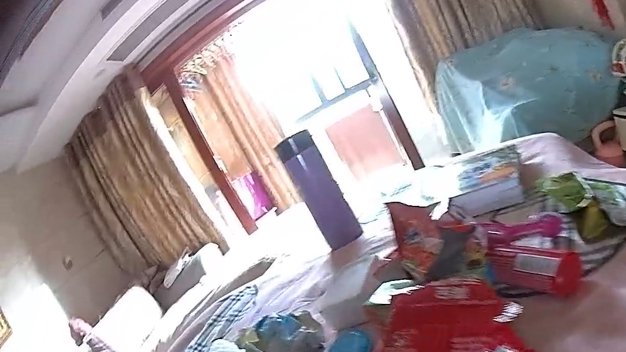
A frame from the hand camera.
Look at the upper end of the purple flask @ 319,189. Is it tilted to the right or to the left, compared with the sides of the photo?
left
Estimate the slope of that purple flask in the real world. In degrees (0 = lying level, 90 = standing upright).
85°
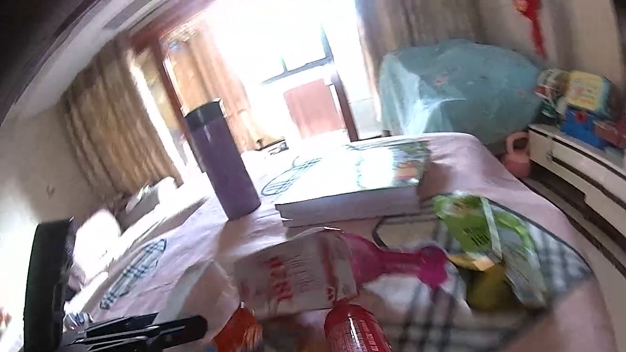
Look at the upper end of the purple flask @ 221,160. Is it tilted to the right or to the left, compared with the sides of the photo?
left
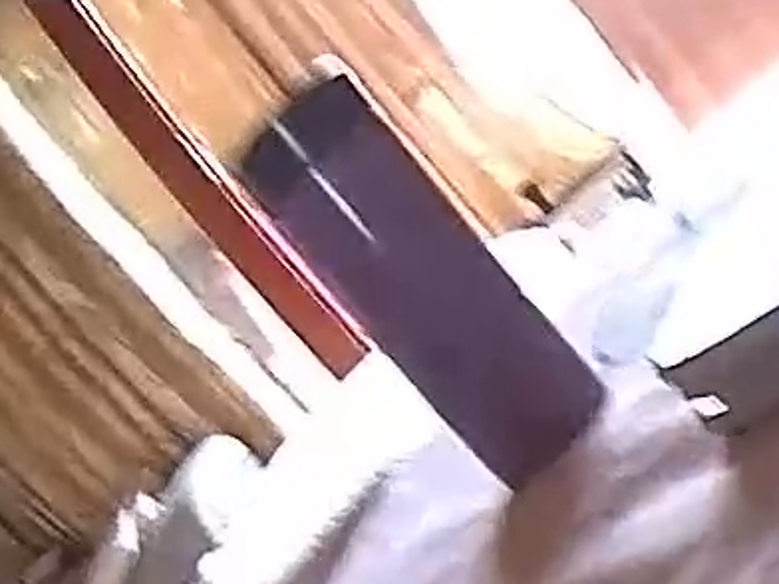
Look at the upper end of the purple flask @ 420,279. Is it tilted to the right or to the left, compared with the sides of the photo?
left
